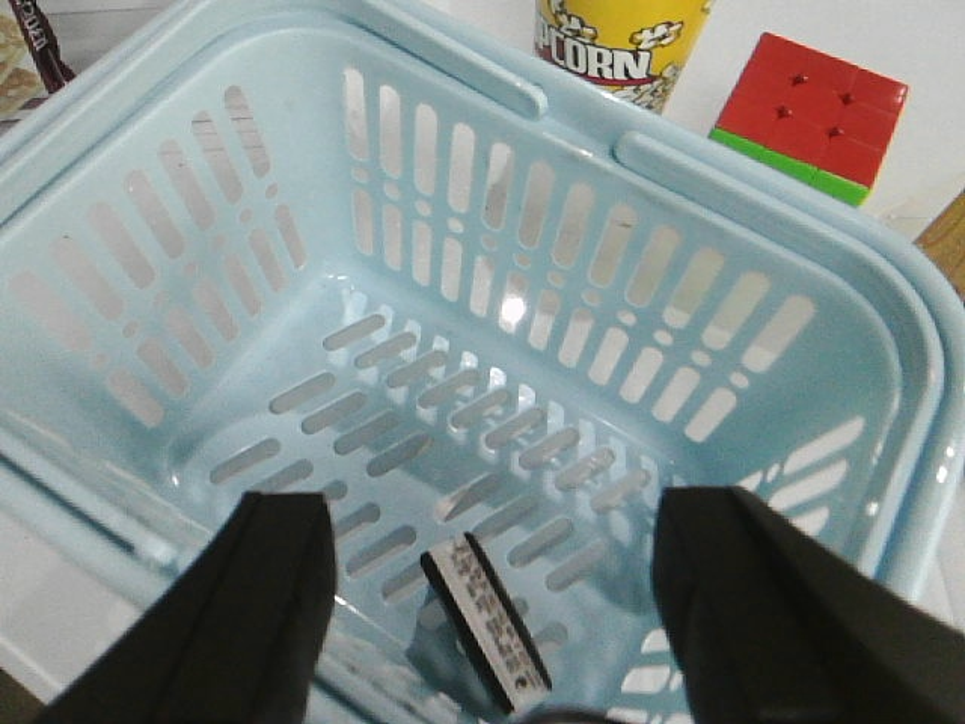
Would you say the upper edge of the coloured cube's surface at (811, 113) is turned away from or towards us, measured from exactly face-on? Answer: Away from us.
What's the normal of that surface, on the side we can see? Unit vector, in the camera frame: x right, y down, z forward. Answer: [0.07, -0.44, -0.89]
